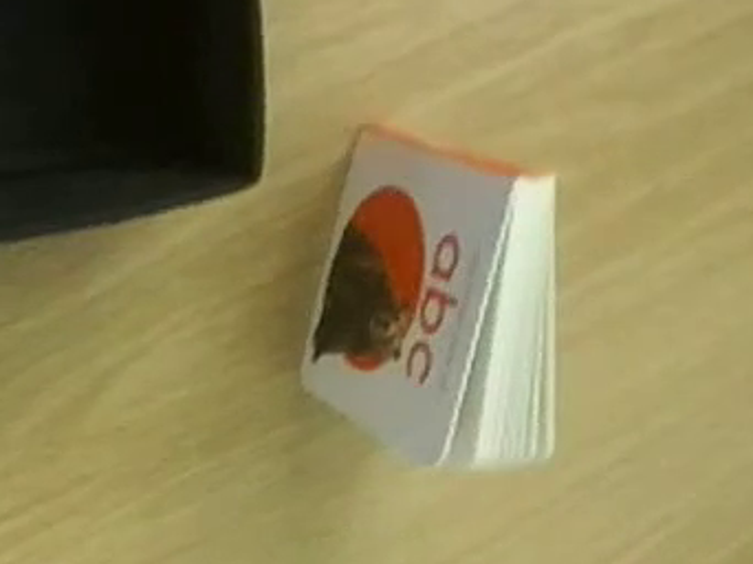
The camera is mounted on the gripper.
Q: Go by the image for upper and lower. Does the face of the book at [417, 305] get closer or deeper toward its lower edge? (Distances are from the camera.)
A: Closer.
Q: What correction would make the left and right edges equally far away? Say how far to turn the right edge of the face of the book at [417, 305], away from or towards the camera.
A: Turn it away from the camera by 58°.
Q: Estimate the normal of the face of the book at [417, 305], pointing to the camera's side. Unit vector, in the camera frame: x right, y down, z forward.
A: [-0.86, -0.12, -0.50]
